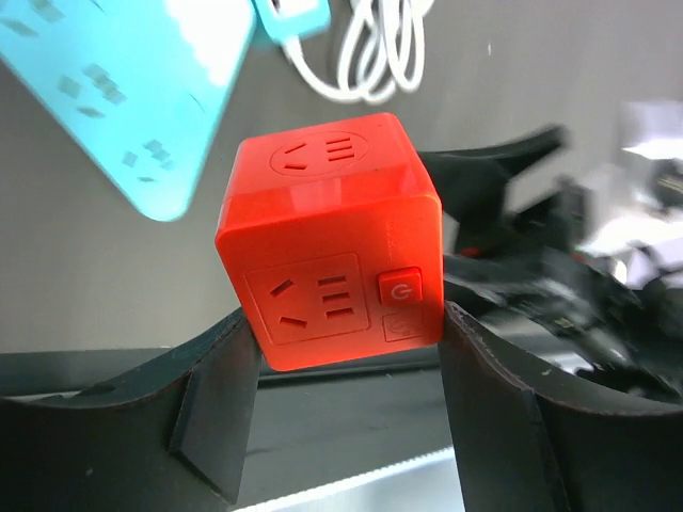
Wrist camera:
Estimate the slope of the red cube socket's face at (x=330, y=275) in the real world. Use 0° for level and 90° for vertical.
33°

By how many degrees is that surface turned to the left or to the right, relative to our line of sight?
right by 6°

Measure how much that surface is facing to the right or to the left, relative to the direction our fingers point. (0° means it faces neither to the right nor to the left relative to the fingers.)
right by 7°

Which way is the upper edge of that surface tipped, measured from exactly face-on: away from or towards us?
towards

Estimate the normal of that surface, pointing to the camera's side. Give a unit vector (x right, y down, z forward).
x=0.10, y=0.59, z=-0.80

